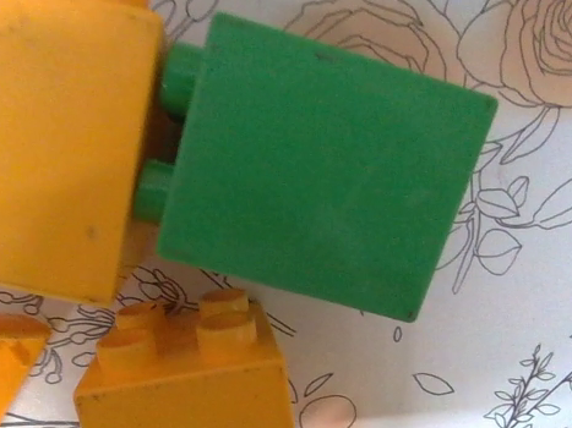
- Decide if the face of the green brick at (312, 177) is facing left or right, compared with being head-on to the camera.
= Right
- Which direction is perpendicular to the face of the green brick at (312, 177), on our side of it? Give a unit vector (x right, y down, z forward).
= [0.15, 0.11, -0.98]
